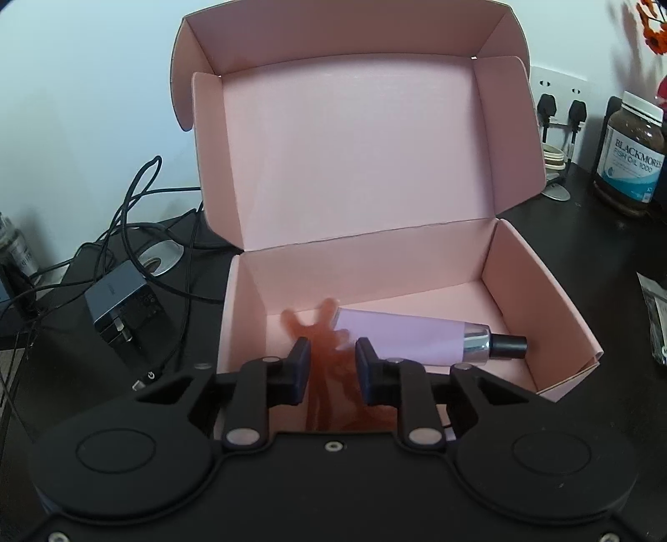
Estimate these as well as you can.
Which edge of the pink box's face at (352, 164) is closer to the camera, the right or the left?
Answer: The left edge
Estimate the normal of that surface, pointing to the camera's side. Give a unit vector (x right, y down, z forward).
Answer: [0.09, 0.31, -0.94]
